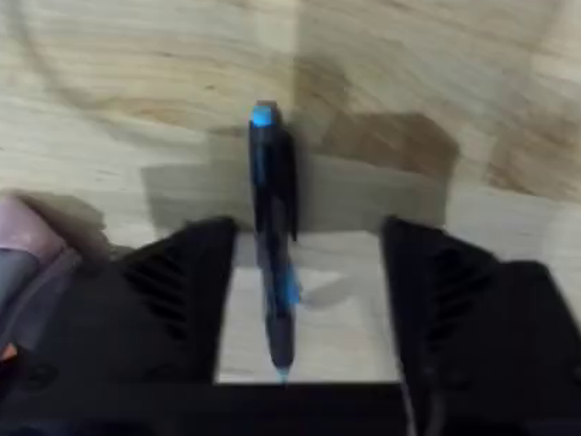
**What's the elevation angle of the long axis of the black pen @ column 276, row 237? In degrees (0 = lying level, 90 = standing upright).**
0°

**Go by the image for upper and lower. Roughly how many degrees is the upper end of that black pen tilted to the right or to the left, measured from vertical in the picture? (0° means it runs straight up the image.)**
to the left by 2°

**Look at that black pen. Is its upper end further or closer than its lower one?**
closer

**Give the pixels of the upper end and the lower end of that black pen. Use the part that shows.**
column 271, row 101 and column 281, row 379

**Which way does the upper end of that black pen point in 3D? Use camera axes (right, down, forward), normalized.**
[-0.01, -0.78, -0.62]

